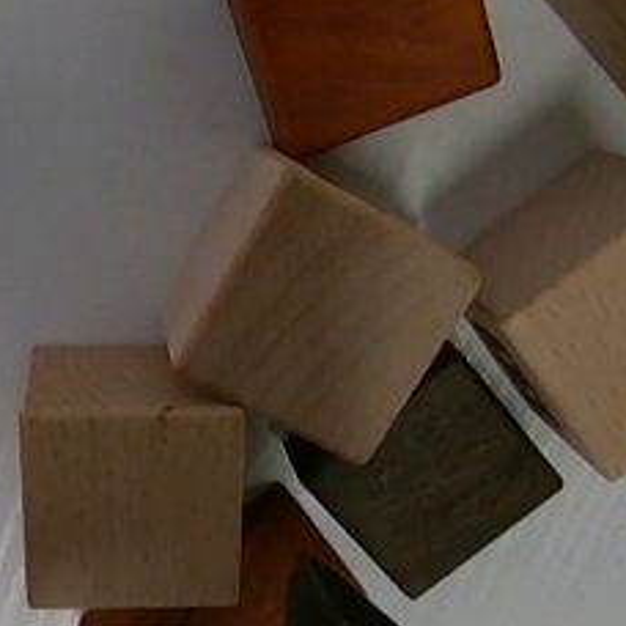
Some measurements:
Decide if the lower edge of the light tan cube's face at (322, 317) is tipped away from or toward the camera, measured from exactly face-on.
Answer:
Away
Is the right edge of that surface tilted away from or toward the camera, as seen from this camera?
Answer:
Away
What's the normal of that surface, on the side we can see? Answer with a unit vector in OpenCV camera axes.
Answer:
(0.16, 0.27, -0.95)
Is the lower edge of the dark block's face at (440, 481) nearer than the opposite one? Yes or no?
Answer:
No
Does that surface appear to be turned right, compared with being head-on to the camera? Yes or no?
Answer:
Yes
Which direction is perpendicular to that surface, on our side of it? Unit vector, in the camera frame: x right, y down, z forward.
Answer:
(0.18, 0.29, -0.94)
